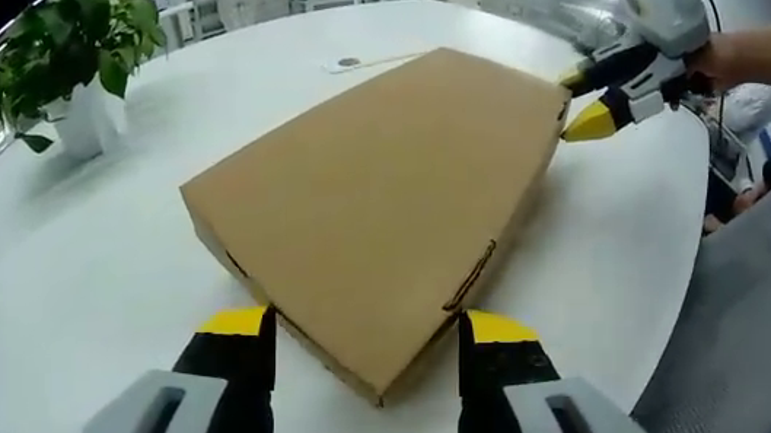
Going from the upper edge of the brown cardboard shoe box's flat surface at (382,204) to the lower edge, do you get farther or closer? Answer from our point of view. closer
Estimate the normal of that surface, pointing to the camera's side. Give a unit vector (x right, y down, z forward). x=0.01, y=-0.64, z=-0.77
